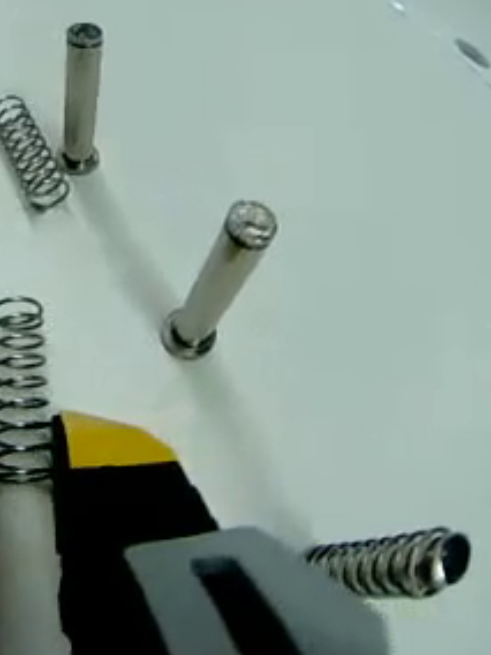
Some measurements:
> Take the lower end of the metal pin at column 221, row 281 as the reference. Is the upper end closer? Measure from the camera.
yes
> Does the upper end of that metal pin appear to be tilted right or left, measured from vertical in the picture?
right
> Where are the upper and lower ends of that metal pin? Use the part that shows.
column 262, row 204 and column 175, row 356
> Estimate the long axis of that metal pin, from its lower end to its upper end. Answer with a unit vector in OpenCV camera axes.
[0.34, -0.43, -0.84]
